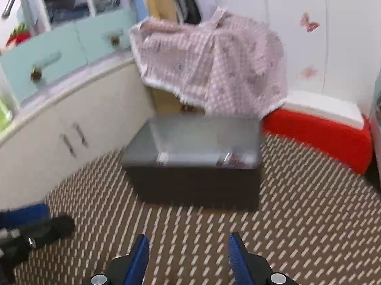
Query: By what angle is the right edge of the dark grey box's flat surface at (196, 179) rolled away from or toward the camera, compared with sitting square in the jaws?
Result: 12 degrees toward
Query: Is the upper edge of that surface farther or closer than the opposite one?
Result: Closer
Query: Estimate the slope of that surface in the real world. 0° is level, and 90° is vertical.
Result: 89 degrees
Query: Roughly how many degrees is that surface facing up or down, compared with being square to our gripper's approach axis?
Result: 33 degrees down
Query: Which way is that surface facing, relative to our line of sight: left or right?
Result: Left
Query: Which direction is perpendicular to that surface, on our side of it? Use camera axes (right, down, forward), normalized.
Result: [-0.19, 0.55, -0.81]
